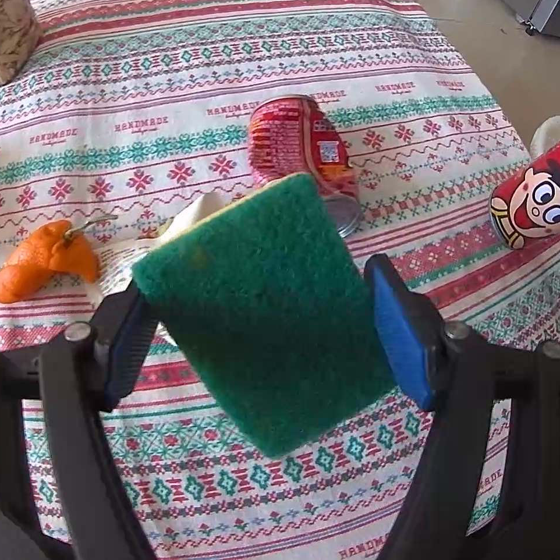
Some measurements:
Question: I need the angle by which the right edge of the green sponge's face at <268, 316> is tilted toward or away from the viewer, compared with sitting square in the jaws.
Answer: away by 8 degrees

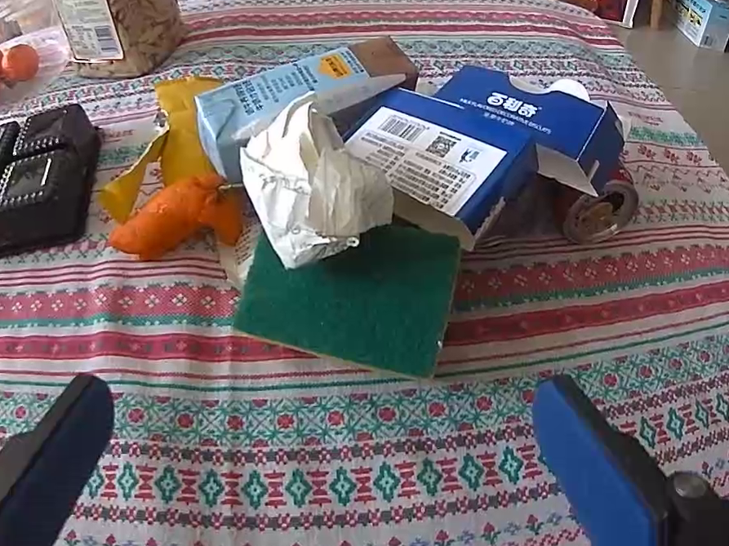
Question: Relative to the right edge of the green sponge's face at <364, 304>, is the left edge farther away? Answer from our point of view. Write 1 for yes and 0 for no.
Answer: 1

